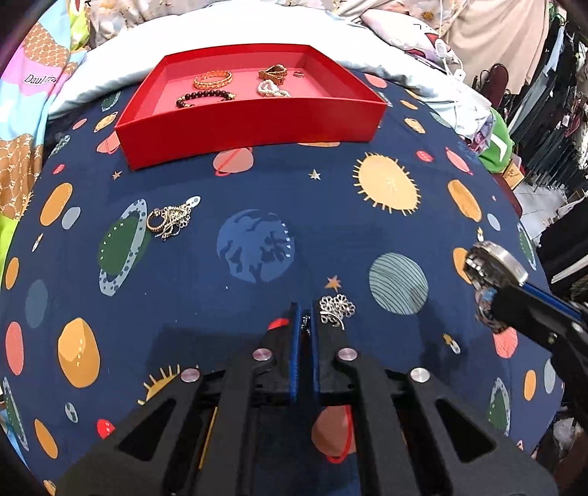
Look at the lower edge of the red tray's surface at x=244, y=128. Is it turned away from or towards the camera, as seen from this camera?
Away.
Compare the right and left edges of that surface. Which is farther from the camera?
Right.
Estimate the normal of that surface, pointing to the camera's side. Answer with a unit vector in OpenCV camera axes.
x=0.27, y=0.87, z=-0.40
